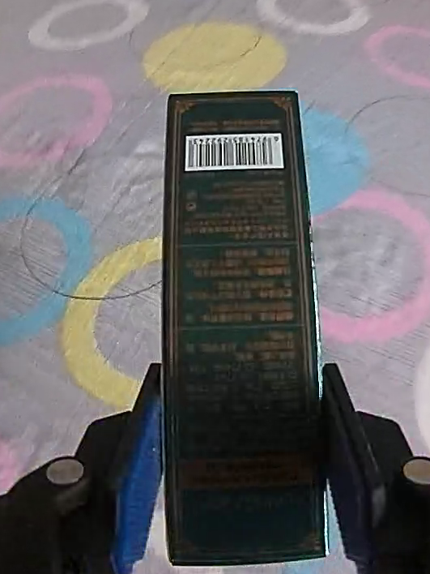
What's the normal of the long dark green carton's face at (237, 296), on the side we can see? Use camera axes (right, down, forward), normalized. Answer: (-0.11, -0.26, -0.96)
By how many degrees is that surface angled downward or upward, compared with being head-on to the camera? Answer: upward by 14 deg
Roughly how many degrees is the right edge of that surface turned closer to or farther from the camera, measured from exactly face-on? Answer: closer to the camera by 4 deg
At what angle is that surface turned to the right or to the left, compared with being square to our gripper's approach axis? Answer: to the left by 3 deg
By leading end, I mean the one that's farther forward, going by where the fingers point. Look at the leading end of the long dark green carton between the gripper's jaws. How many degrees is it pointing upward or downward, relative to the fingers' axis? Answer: upward by 56 deg
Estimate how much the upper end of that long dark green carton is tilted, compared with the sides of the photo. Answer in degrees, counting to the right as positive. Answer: -1
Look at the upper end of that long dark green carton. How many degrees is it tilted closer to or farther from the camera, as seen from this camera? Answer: farther from the camera by 14 deg
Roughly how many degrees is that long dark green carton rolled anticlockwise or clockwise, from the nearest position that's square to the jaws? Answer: anticlockwise by 1 deg
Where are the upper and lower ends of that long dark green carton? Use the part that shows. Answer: (237, 90) and (243, 566)
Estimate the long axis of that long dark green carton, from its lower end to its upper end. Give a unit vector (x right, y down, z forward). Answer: (0.00, -0.96, 0.27)
